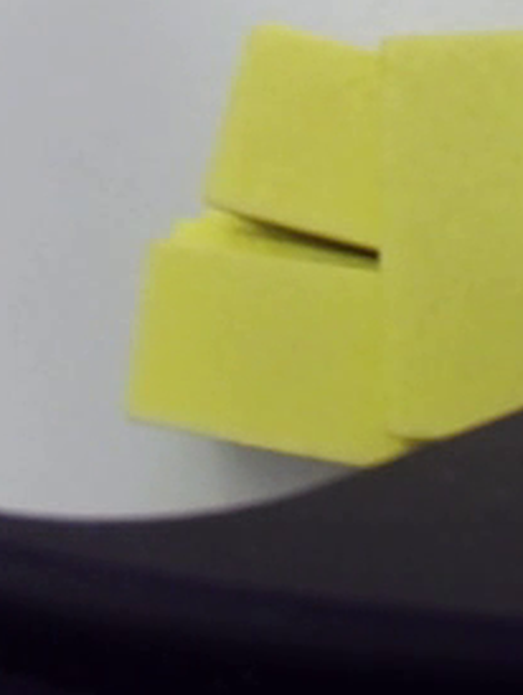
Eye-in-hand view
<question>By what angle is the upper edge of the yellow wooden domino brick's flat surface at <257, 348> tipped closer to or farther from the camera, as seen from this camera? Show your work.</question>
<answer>Normal (right, down, forward): [-0.39, -0.09, -0.92]
Result: 5° farther.</answer>
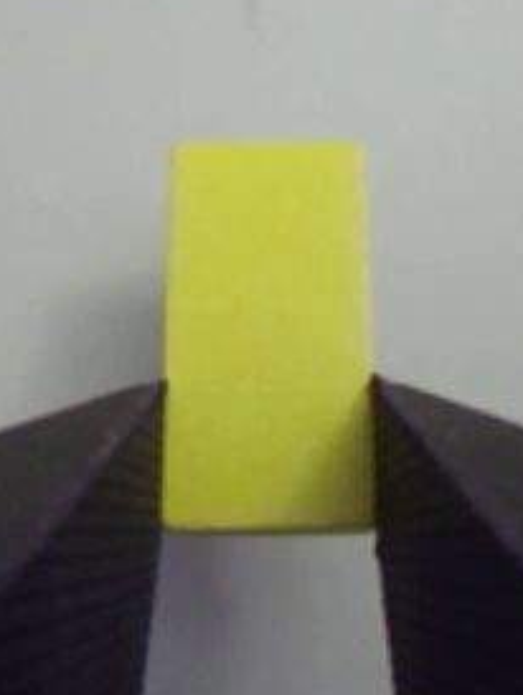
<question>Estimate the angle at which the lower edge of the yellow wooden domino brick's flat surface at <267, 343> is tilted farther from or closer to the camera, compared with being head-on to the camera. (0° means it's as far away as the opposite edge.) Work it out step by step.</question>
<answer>Normal (right, down, forward): [-0.01, -0.24, -0.97]
Result: 14° closer.</answer>
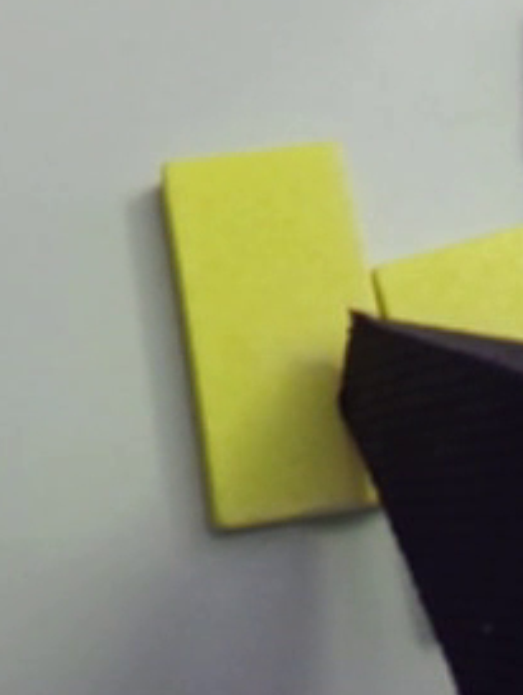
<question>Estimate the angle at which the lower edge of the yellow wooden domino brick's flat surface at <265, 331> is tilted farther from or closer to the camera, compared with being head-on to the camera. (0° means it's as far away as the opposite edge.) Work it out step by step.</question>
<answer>Normal (right, down, forward): [0.13, -0.24, -0.96]
Result: 15° closer.</answer>
